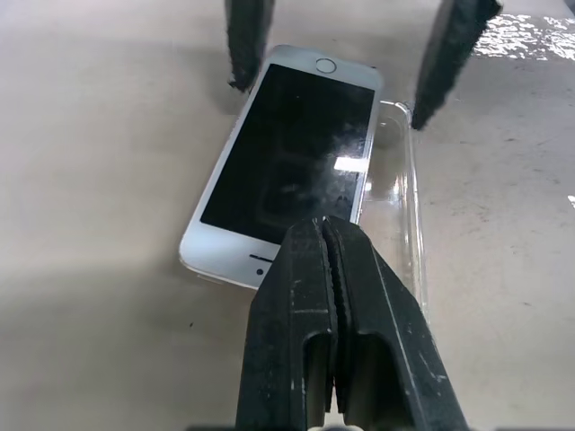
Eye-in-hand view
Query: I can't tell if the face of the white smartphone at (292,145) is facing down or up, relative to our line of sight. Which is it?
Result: up
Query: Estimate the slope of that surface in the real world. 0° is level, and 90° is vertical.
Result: 4°
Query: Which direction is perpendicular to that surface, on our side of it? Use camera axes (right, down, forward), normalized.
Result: x=0.13, y=-0.49, z=-0.86
